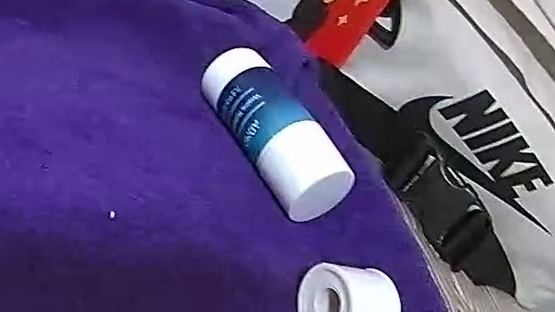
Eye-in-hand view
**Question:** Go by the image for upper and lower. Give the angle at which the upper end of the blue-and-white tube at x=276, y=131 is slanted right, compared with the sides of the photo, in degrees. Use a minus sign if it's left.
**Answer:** -35

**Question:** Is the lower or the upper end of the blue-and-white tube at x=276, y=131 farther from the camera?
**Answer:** Upper

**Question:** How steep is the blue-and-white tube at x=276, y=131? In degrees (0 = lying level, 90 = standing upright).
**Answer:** 0 degrees

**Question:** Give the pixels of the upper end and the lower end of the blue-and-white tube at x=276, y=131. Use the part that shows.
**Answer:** x=218, y=56 and x=329, y=212

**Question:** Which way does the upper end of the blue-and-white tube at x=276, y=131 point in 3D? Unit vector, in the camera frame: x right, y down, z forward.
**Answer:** x=-0.51, y=-0.75, z=0.42

